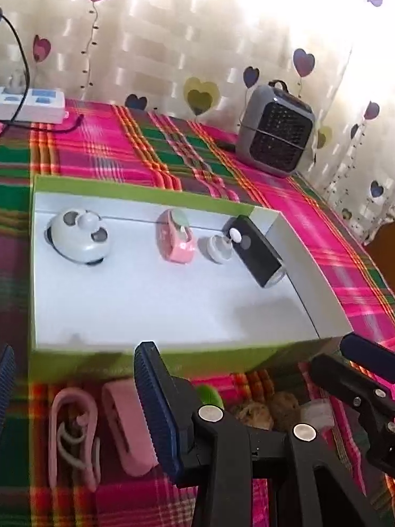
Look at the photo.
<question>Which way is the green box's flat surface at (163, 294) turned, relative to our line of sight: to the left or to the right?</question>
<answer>to the right</answer>
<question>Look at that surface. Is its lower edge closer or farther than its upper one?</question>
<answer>closer</answer>
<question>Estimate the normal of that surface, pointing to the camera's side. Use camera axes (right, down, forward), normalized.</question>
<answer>[0.42, -0.67, -0.61]</answer>
